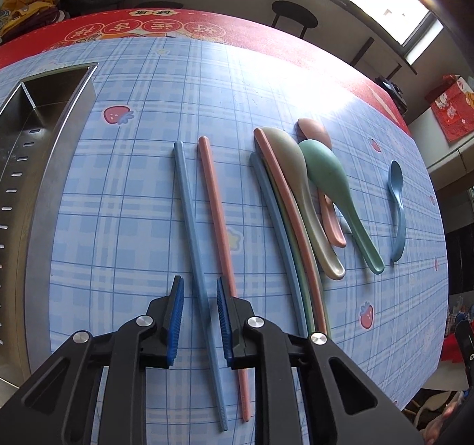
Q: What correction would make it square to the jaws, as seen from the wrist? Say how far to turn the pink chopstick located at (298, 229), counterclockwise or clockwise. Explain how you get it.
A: Ends: upper (256, 127); lower (324, 335)
Axis, lower to upper (right, down, forward): x=-0.31, y=-0.94, z=0.13
Fingers: x=-0.18, y=-0.24, z=0.95
Result: Turn it clockwise by 19 degrees.
